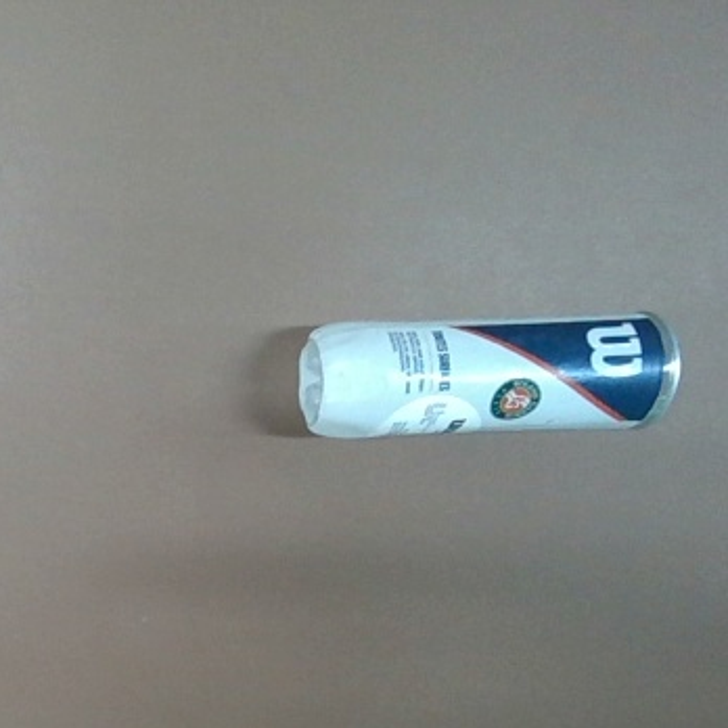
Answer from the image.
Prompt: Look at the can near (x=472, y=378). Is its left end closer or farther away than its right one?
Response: closer

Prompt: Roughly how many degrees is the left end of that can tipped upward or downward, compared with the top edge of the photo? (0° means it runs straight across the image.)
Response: 1 deg down

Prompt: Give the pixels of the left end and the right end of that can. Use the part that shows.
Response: (x=299, y=382) and (x=679, y=373)

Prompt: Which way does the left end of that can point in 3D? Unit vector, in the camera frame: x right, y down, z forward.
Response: x=-0.96, y=0.00, z=-0.29

